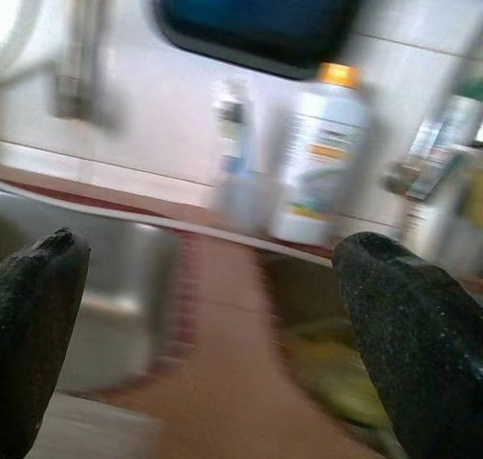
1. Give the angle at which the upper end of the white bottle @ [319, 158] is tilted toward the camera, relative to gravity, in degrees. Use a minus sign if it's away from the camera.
-4
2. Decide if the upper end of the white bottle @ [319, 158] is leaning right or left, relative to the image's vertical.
right
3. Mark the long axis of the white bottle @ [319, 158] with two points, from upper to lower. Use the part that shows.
[342, 64] and [299, 243]
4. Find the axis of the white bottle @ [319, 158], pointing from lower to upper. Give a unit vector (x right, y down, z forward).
(0.19, -0.95, -0.24)
